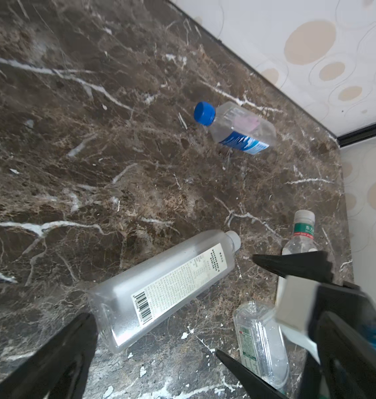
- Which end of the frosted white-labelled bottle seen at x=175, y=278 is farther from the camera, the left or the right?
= the right end
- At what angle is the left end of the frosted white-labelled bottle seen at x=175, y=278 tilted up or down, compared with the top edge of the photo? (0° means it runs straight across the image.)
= 33 deg down
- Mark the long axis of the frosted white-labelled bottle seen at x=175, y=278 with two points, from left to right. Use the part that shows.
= x=98, y=328 and x=239, y=236
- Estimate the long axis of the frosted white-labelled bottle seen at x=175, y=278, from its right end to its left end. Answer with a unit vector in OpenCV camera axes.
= (-0.76, 0.28, -0.58)
